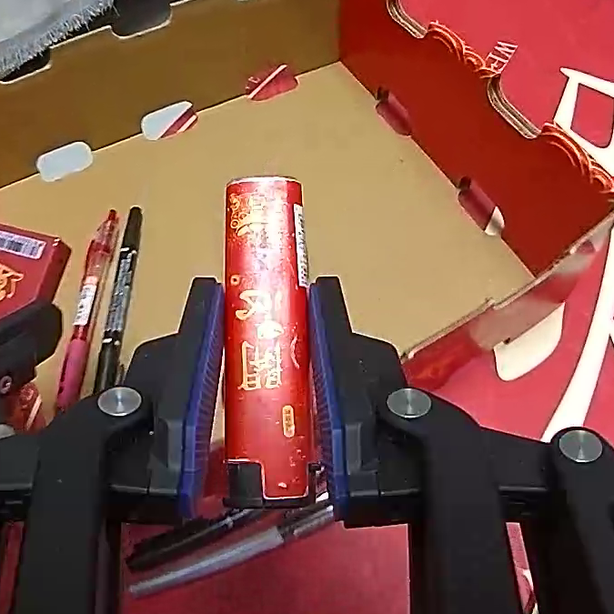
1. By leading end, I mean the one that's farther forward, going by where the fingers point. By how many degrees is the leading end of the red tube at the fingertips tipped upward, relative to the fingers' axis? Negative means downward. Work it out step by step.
Ends: upper (264, 176); lower (270, 508)
Axis, lower to upper (right, down, forward): [-0.05, -0.96, 0.27]
Fingers: [-0.07, -0.51, 0.86]
Result: 43
